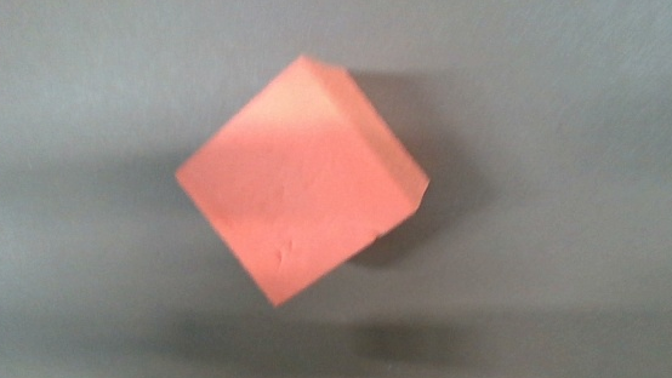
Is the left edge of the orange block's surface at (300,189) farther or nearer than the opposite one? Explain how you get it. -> Normal (right, down, forward): [-0.28, 0.13, -0.95]
Result: Farther
